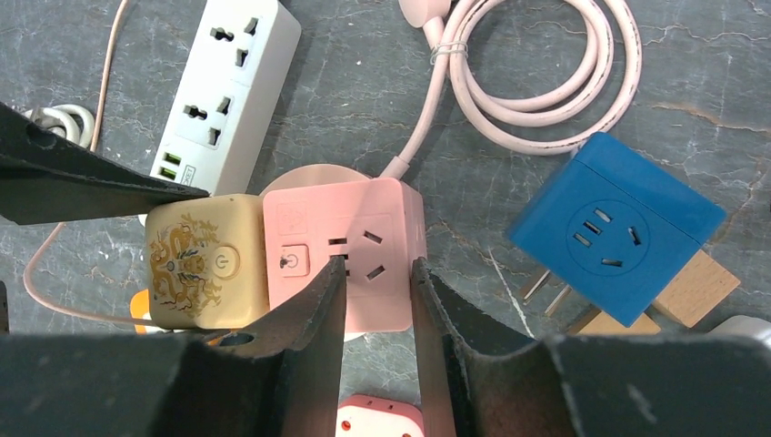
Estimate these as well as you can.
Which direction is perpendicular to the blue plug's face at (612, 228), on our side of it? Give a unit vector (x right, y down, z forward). (-0.21, -0.04, -0.98)
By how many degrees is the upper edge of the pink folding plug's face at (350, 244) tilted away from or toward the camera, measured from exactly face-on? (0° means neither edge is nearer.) 0 degrees
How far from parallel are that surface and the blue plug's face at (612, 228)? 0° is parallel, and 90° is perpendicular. 5 degrees
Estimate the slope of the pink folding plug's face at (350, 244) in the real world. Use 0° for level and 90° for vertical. 5 degrees
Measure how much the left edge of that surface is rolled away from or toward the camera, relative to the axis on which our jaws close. away from the camera by 8 degrees
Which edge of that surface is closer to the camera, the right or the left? the right edge
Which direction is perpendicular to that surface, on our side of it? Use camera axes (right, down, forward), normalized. (-0.14, -0.06, -0.99)
